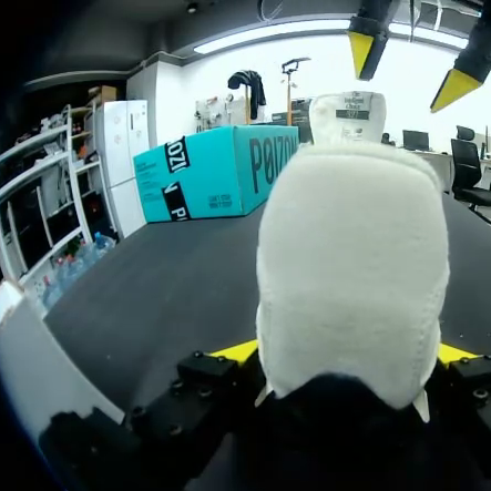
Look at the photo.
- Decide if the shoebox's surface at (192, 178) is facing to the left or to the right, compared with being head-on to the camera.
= to the left
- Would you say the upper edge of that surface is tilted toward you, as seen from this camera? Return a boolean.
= true
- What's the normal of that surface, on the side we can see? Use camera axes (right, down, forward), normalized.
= x=-0.40, y=0.47, z=-0.79
